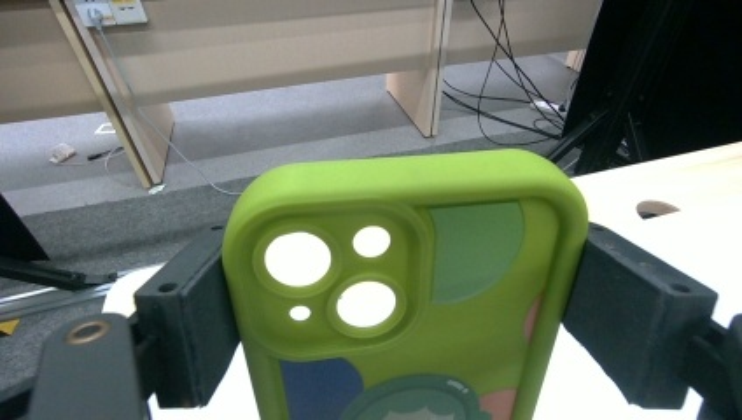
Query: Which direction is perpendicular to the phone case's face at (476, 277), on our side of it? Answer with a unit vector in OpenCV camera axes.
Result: [0.13, 0.45, -0.89]
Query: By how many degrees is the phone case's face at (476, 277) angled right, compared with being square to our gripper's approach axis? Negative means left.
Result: 8
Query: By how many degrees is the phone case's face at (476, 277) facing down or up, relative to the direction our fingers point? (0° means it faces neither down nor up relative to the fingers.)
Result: Down by 8°.
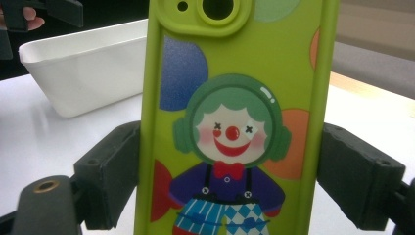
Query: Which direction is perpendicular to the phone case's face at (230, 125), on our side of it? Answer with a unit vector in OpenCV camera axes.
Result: [-0.03, 0.10, -0.99]
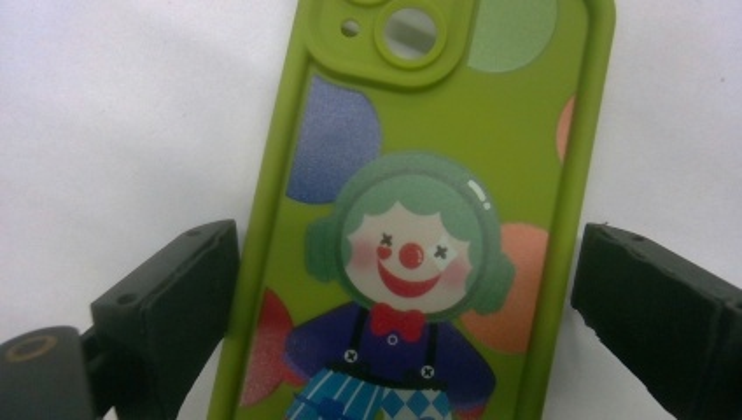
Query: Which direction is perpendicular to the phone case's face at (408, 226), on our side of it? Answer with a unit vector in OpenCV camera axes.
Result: [0.02, -0.03, -1.00]
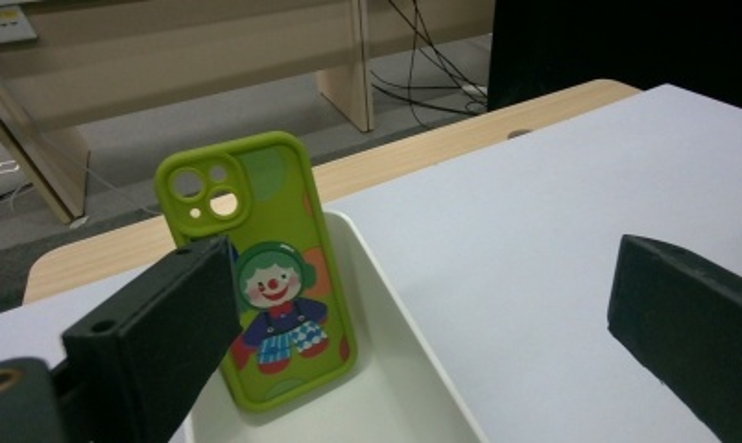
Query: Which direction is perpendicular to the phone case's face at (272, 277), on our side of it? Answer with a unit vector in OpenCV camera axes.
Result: [0.38, 0.21, -0.90]
